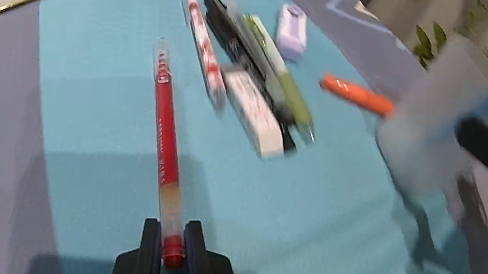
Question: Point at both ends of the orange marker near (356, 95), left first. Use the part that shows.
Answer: (319, 80) and (392, 112)

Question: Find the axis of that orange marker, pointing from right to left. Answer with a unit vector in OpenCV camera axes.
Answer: (-0.95, -0.31, -0.06)

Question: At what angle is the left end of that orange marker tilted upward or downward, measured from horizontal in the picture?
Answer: upward by 24 degrees

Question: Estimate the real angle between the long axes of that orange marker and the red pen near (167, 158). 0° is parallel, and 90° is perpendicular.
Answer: 66 degrees

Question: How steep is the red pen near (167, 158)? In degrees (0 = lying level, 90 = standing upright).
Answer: 2 degrees

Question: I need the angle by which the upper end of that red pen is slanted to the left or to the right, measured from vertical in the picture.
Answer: to the left by 3 degrees

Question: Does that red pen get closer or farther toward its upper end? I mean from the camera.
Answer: farther

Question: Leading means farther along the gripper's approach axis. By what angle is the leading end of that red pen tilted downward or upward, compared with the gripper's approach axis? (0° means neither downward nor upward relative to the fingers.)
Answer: upward by 41 degrees

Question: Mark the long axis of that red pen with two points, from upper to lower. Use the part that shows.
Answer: (161, 47) and (174, 269)

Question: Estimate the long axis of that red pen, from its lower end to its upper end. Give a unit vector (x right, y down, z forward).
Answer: (-0.20, -0.79, 0.58)

